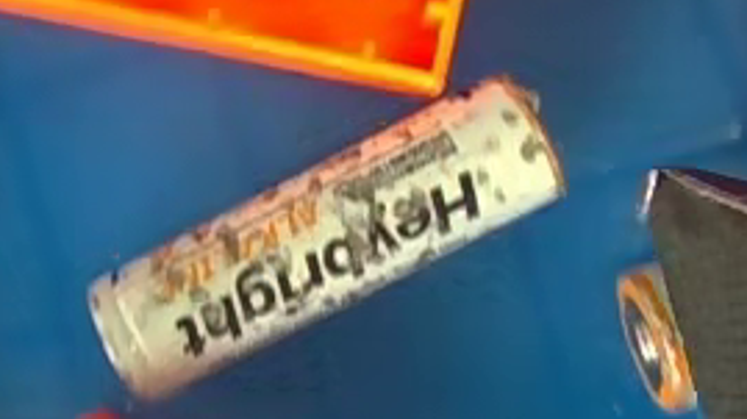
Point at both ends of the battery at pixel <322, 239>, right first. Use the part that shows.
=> <546, 121> and <106, 353>
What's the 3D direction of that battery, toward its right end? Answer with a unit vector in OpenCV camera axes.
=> (0.88, -0.47, 0.05)
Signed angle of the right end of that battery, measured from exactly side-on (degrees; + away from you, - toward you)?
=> 0
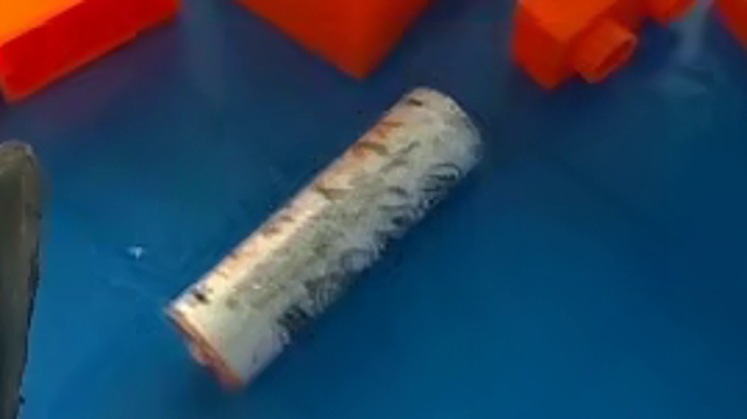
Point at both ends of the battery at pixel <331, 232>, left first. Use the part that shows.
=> <199, 360> and <460, 106>
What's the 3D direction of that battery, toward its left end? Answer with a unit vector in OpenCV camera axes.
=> (-0.68, 0.67, -0.29)
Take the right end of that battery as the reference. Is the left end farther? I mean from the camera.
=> no
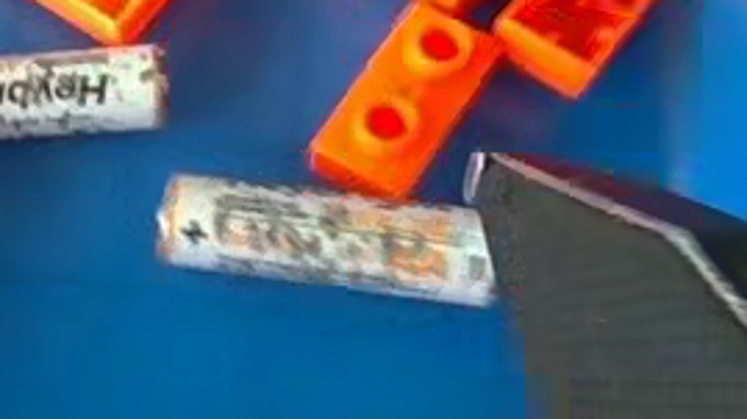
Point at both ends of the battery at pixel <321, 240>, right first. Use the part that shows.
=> <497, 263> and <158, 219>
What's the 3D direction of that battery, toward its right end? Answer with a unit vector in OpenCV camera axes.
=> (0.99, 0.12, 0.04)
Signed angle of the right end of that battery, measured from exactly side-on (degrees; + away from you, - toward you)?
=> 0
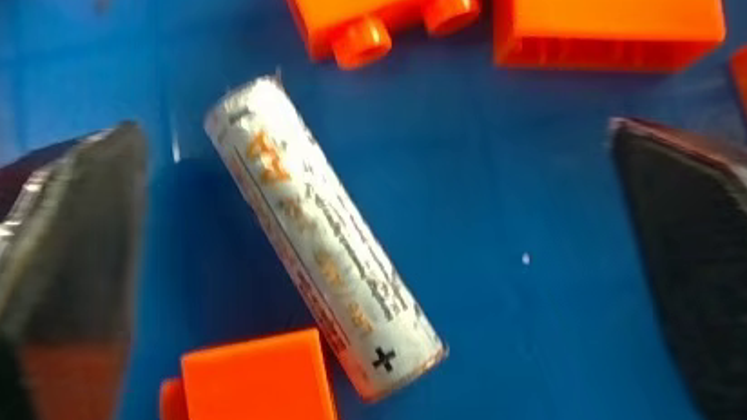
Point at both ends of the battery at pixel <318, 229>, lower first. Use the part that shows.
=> <406, 384> and <238, 88>
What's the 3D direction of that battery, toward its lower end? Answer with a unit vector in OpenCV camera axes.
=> (0.51, 0.86, -0.03)
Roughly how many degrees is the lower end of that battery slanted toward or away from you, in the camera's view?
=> toward by 3°
